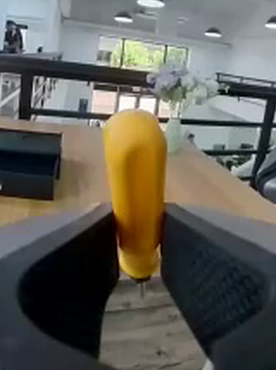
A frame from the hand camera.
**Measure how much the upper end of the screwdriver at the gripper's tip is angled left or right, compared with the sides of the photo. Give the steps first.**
Ends: upper (135, 109); lower (141, 282)
Result: left by 2 deg

